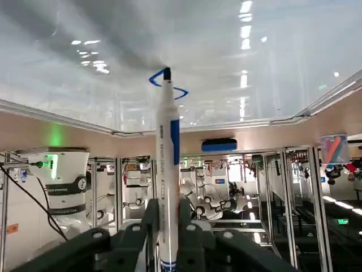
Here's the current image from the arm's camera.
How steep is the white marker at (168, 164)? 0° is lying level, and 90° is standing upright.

80°

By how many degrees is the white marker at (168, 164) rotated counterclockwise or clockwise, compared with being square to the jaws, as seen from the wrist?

0°

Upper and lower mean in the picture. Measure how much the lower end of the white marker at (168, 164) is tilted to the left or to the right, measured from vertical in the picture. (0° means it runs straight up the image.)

right by 1°

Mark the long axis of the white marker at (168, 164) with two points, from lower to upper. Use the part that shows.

(170, 271) and (166, 67)

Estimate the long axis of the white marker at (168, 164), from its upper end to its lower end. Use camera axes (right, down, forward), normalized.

(0.01, 1.00, 0.05)

